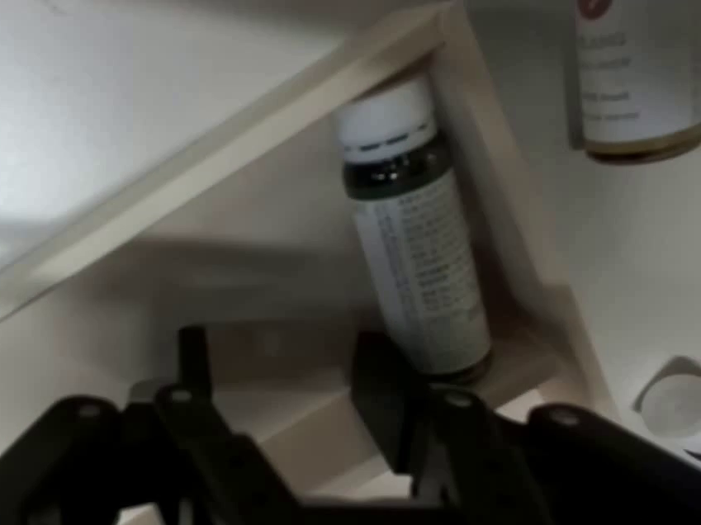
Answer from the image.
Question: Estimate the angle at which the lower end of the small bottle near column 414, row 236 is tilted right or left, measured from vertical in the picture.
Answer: Right by 15°.

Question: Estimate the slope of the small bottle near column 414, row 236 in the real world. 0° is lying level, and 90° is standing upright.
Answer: 2°.

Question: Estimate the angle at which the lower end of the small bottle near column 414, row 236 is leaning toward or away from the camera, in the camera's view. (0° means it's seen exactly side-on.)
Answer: Away from the camera by 28°.

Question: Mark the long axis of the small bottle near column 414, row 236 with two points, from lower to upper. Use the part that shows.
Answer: column 453, row 384 and column 375, row 88

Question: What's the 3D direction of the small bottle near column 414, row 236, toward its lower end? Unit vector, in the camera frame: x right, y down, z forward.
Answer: x=0.27, y=0.85, z=0.45

